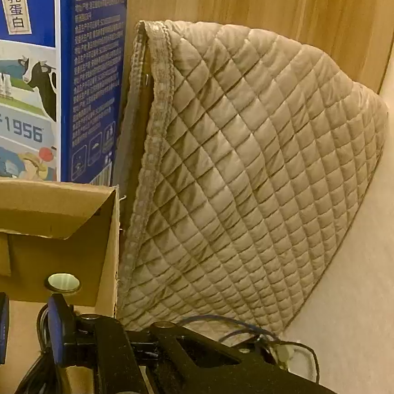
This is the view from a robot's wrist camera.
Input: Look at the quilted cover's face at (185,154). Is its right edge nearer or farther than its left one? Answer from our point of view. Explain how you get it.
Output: Normal (right, down, forward): (0.34, 0.53, -0.78)
Result: farther
